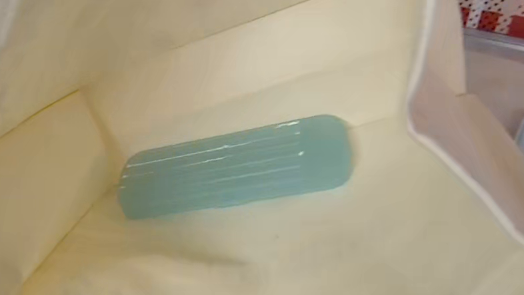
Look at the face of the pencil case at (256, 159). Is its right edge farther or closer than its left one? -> Closer
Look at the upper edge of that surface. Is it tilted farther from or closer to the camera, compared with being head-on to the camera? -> Farther from the camera
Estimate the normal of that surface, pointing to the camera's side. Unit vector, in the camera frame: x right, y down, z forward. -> [-0.17, -0.51, -0.84]
